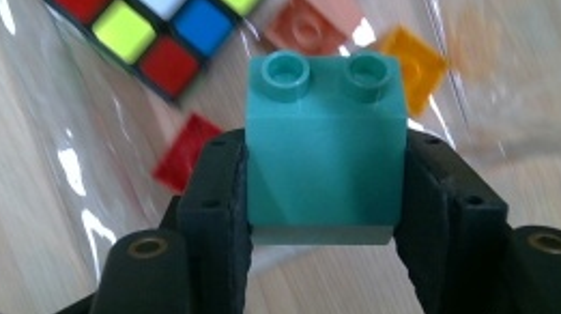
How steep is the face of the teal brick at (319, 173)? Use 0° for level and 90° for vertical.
21°
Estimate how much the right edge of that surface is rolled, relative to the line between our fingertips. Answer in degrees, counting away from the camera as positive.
-2
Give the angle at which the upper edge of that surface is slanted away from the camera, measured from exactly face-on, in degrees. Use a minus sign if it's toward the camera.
-19
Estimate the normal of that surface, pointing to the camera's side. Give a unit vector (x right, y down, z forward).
x=-0.03, y=0.30, z=-0.95
